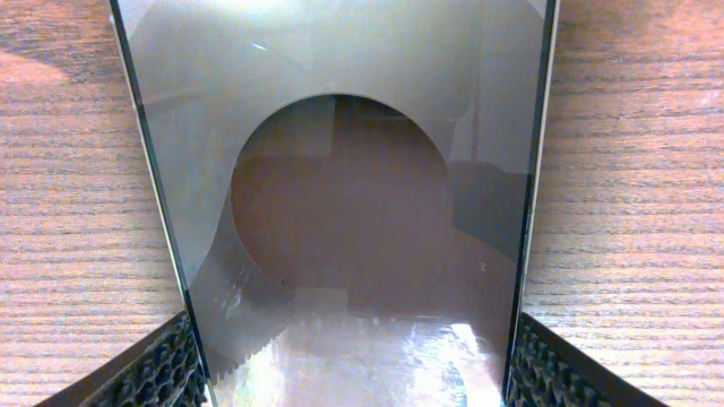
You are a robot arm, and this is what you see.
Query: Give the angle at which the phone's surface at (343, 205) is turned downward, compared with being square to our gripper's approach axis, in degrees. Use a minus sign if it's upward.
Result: -6
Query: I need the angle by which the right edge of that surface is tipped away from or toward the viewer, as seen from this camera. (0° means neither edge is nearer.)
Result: 5° toward
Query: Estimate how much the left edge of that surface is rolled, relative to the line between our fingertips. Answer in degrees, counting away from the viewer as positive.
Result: 1
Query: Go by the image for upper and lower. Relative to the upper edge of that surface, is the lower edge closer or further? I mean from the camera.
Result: further
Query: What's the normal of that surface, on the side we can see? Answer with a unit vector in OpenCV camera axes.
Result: [-0.03, 0.34, -0.94]
